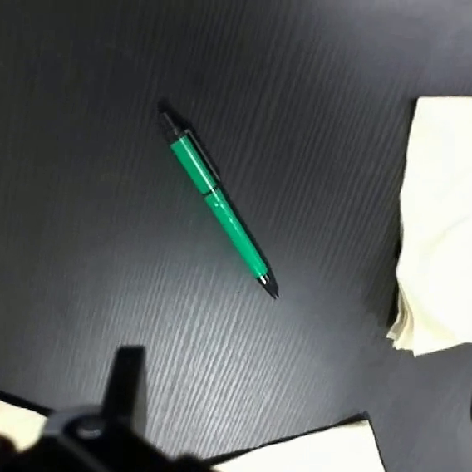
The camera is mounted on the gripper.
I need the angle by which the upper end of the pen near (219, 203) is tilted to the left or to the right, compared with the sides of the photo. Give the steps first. Ends: upper (160, 104); lower (276, 298)
Result: To the left by 31 deg
